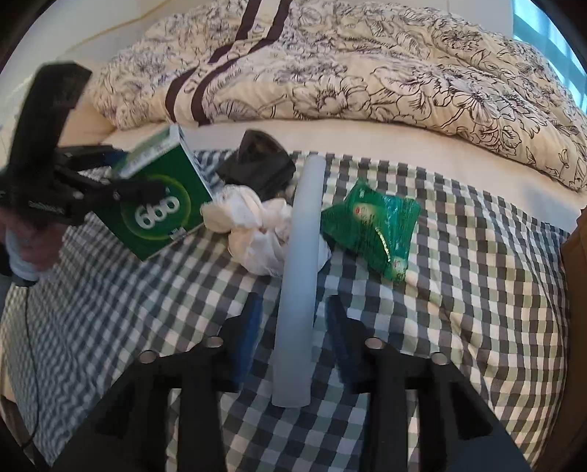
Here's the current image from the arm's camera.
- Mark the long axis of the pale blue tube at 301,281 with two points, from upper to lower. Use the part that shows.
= 312,154 and 286,407
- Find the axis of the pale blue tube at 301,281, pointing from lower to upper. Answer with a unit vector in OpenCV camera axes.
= [0.11, -0.84, 0.53]
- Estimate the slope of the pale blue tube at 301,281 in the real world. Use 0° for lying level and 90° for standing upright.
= 5°
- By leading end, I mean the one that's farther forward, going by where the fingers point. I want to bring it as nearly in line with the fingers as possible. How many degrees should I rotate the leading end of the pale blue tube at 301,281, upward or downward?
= turn it 45° downward
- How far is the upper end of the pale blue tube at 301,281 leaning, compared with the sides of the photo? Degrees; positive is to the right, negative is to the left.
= 6
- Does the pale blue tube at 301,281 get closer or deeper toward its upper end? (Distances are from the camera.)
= deeper
